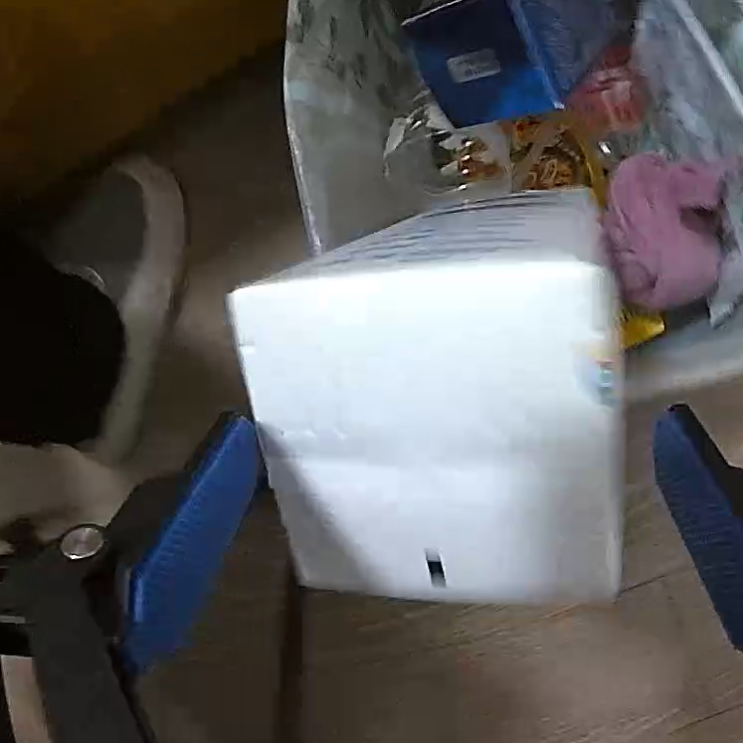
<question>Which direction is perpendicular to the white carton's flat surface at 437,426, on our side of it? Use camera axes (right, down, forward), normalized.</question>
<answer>(-0.33, 0.31, -0.89)</answer>
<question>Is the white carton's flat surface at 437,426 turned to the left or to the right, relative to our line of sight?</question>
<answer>left</answer>
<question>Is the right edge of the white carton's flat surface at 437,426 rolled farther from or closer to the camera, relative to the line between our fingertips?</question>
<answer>closer</answer>
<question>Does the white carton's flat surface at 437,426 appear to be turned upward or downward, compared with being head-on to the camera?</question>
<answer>down</answer>
